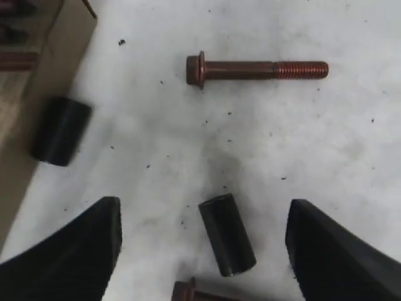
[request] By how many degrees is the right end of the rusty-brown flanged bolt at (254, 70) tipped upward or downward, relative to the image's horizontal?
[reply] 0°.
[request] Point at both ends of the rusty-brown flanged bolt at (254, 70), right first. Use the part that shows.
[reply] (328, 70) and (186, 71)
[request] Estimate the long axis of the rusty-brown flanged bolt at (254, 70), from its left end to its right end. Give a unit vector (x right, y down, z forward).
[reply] [1.00, 0.00, -0.02]
